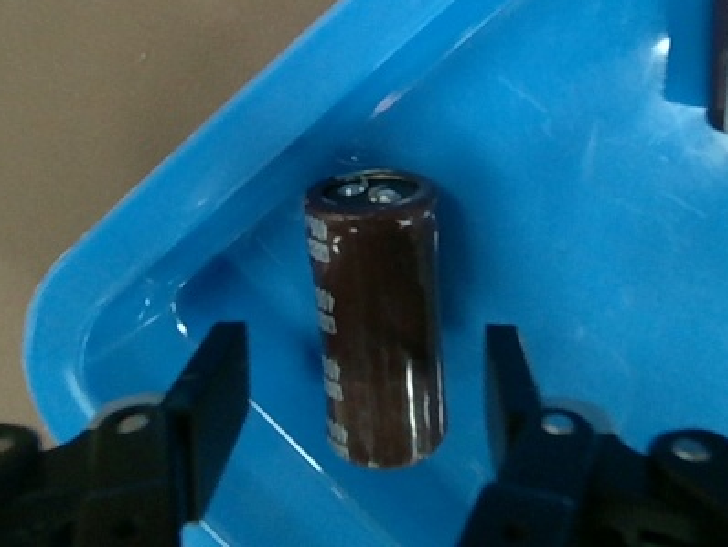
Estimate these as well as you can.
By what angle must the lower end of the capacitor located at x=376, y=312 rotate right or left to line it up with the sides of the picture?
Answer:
Turn it 4° left
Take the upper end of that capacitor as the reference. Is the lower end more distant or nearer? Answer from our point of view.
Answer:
More distant
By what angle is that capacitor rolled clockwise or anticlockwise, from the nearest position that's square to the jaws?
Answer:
2° anticlockwise
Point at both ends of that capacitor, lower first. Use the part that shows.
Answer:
x=388, y=468 and x=366, y=171
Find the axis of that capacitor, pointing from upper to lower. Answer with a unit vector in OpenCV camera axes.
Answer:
[0.08, 0.90, 0.43]
